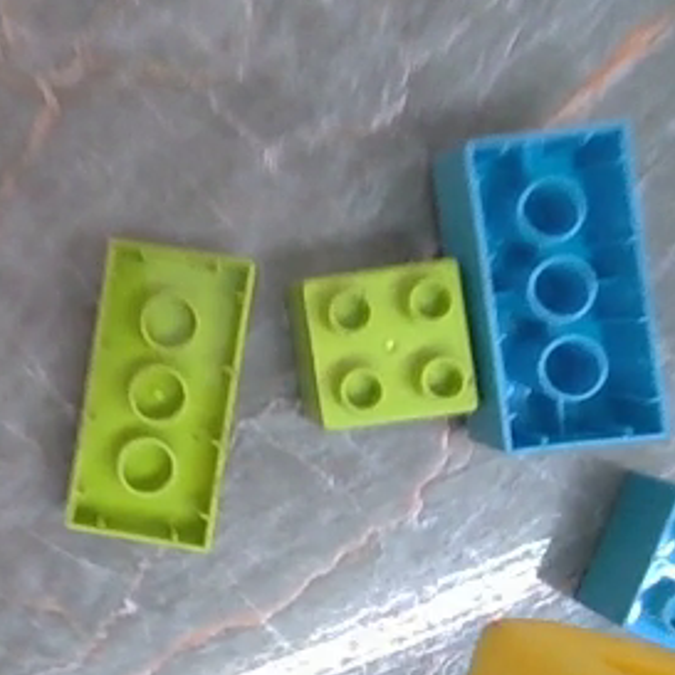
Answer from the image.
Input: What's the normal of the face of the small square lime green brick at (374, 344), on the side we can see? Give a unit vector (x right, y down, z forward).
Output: [0.21, 0.02, -0.98]
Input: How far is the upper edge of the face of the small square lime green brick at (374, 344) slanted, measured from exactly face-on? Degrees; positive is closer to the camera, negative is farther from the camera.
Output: 2
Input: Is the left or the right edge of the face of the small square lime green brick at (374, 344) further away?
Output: the right edge
